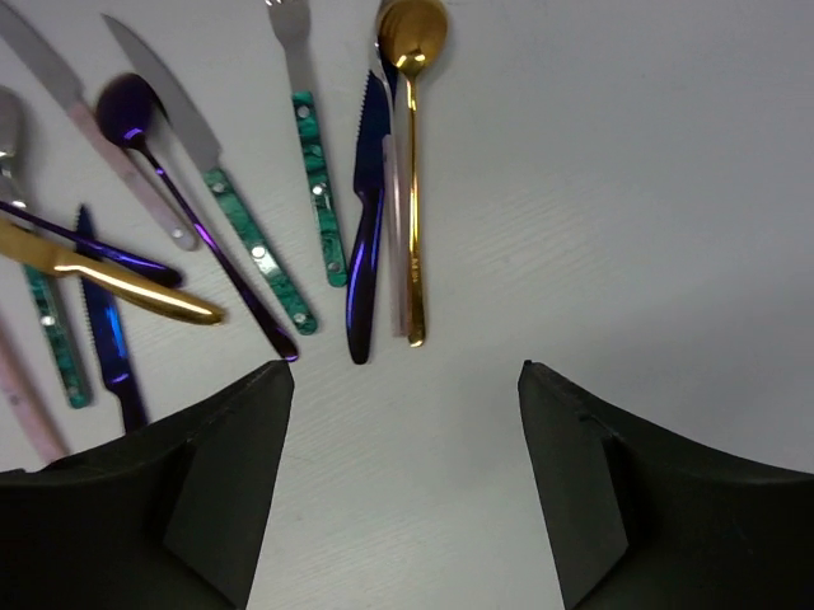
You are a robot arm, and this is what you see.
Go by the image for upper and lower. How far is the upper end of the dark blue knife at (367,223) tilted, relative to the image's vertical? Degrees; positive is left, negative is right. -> -4
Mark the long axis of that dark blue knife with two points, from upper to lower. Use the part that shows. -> (378,72) and (357,364)
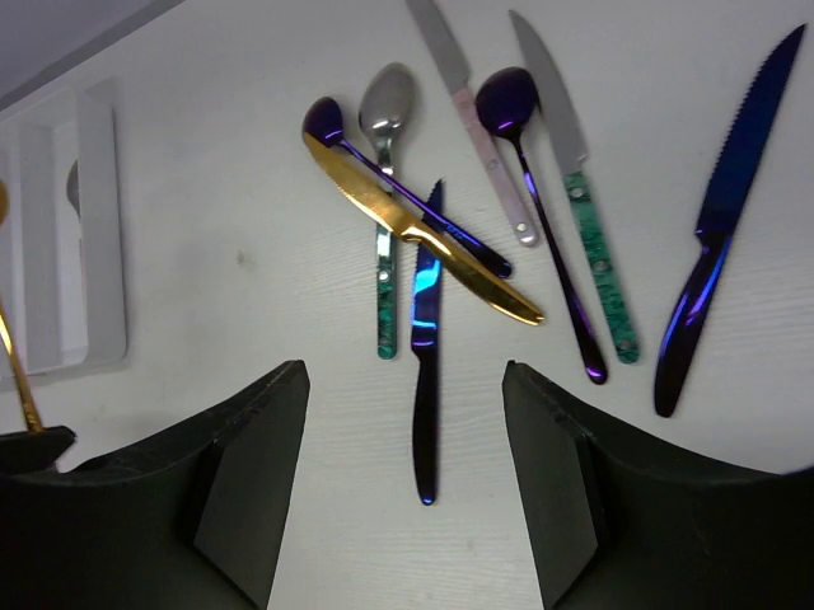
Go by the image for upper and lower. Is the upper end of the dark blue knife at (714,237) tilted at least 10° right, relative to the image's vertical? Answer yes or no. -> Yes.
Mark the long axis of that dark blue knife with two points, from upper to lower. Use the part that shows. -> (786,25) and (655,413)
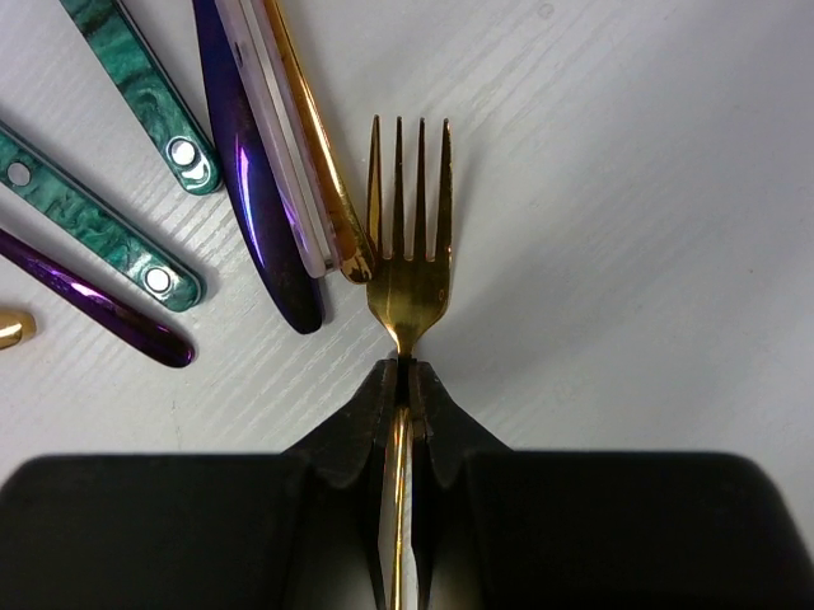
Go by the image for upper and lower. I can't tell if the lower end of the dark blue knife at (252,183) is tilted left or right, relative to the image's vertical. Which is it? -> Right.
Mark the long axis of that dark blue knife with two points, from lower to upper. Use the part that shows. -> (301,335) and (194,0)
